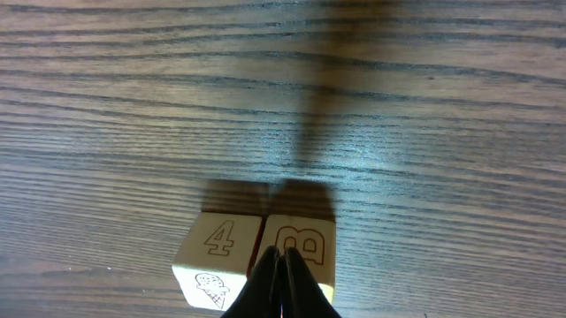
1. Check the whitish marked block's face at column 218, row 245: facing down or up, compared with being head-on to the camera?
up
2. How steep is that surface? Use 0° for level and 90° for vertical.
90°
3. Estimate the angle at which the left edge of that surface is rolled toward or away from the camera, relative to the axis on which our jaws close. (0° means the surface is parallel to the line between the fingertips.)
away from the camera by 3°
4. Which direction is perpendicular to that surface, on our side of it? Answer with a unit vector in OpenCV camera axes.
x=-0.05, y=-0.83, z=-0.56
